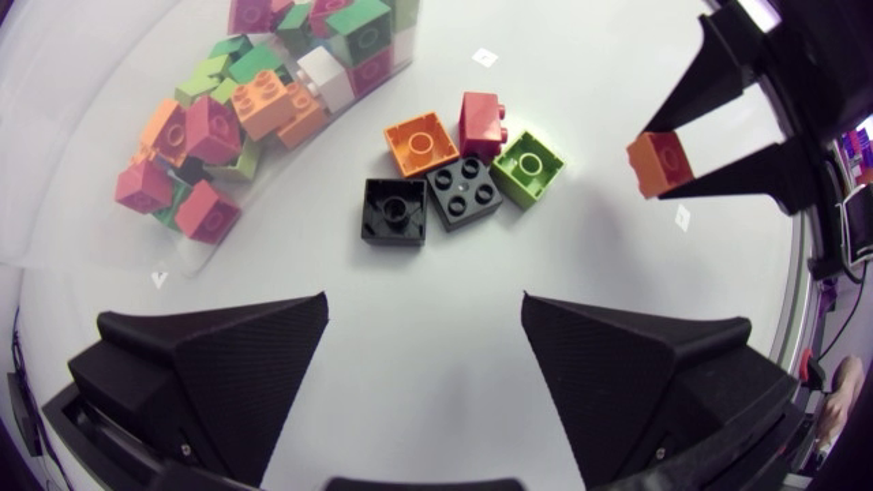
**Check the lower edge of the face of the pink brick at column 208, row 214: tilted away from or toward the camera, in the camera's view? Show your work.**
Normal (right, down, forward): (0.76, 0.65, -0.02)
Result: Away from the camera

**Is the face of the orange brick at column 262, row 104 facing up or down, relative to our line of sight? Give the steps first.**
Normal (right, down, forward): (0.73, 0.68, -0.01)
Result: Down

